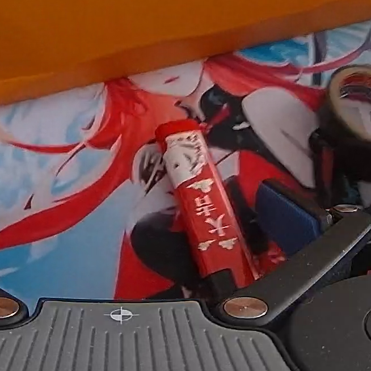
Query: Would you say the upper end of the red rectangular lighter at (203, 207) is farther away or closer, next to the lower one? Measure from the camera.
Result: farther away
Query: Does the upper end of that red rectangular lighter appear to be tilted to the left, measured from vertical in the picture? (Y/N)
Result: Y
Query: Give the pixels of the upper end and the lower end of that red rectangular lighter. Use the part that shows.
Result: (172, 120) and (234, 293)
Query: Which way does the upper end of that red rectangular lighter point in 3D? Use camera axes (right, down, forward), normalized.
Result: [-0.29, -0.83, 0.48]
